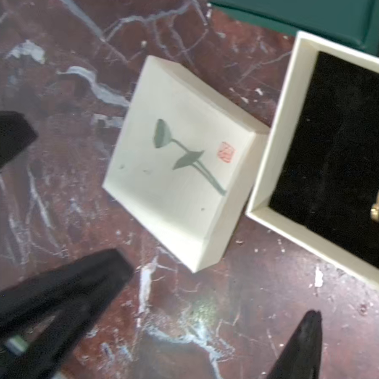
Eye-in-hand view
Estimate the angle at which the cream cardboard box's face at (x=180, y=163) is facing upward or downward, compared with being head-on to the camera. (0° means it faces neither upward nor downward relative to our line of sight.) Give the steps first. Normal (right, down, forward): x=-0.75, y=0.10, z=-0.65
Result: 4° down
